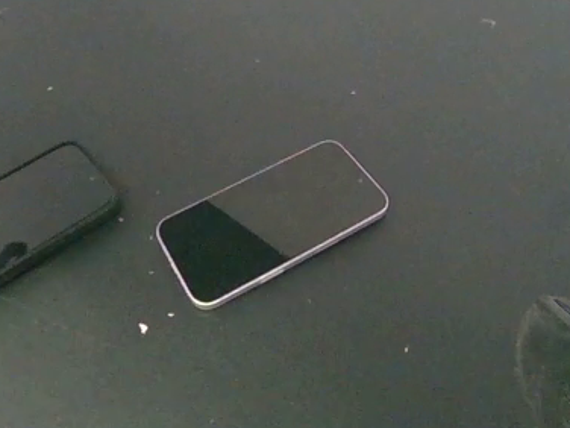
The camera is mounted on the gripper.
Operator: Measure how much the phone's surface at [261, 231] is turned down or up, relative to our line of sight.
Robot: 32° up.
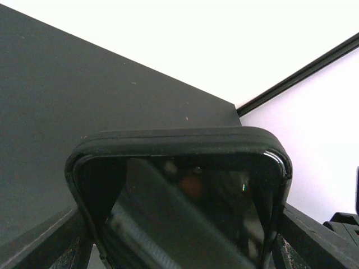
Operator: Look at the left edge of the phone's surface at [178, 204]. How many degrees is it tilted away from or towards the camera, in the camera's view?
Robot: 4° away.
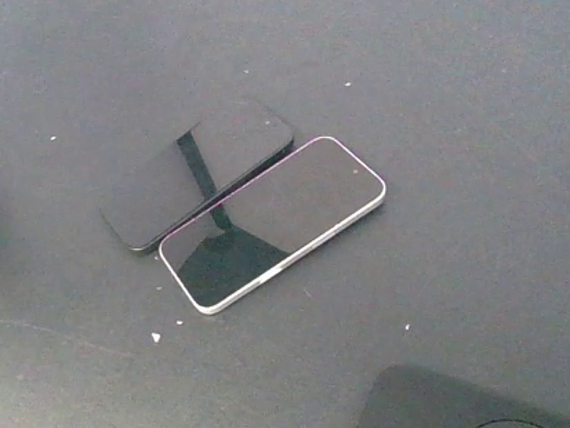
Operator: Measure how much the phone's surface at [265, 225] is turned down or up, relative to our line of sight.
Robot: 36° up.
